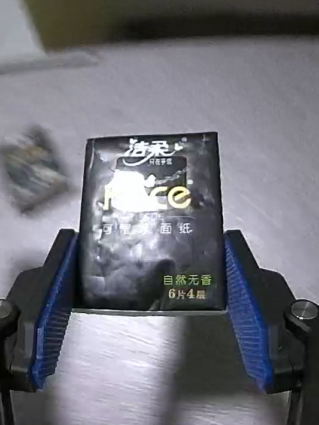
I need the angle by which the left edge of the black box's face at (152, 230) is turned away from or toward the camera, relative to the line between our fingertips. 6 deg away.
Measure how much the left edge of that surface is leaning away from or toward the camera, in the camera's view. 5 deg away.
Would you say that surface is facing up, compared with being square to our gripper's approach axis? Yes.
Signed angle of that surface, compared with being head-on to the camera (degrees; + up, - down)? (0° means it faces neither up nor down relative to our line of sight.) 14
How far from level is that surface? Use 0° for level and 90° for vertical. 11 deg.
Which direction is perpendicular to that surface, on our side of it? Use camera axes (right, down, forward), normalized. [-0.06, -0.29, -0.96]
